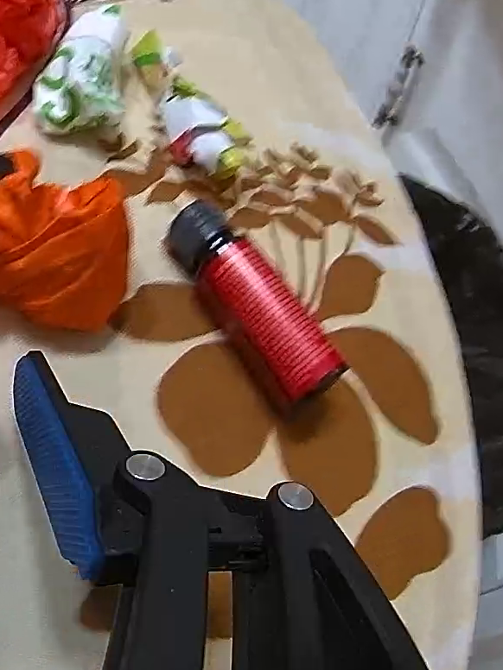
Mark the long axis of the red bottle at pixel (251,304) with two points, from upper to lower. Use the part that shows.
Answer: (178,214) and (317,397)
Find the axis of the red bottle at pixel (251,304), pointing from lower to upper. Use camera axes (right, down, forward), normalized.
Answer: [-0.60, -0.76, 0.23]
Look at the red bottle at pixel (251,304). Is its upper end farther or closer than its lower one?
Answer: farther
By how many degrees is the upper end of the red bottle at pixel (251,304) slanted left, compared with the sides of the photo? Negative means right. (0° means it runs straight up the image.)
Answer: 37
